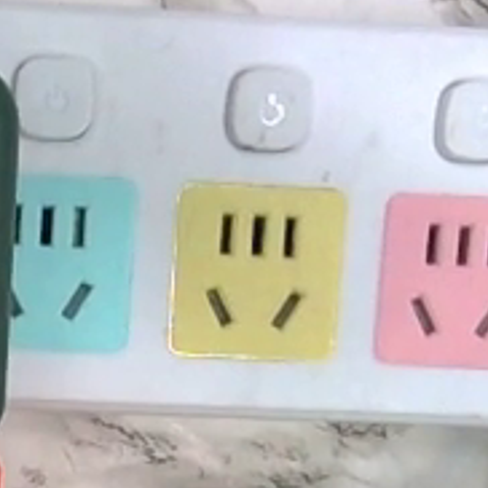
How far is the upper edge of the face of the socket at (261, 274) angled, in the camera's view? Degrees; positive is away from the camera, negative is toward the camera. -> 2
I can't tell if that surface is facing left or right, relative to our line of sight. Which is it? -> Right
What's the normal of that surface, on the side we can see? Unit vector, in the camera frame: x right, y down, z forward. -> x=0.33, y=-0.06, z=-0.94
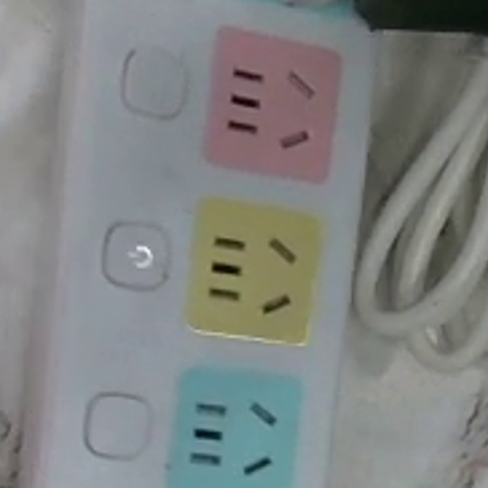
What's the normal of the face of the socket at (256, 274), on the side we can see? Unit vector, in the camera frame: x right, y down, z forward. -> x=0.31, y=-0.12, z=-0.94
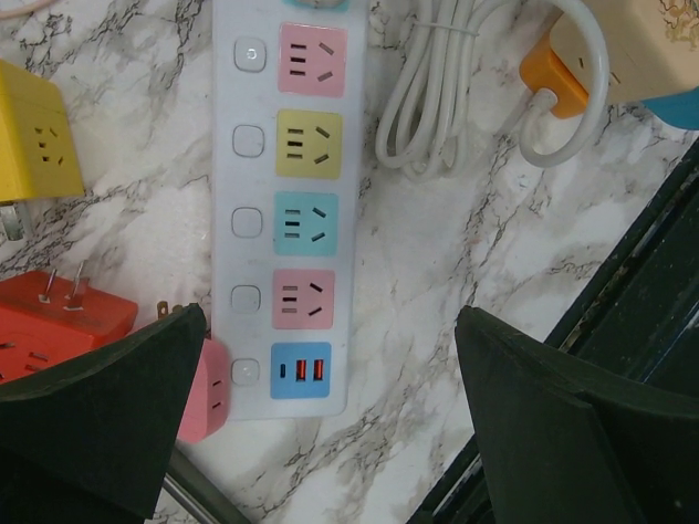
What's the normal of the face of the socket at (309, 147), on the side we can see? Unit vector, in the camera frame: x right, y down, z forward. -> x=0.18, y=0.18, z=-0.97
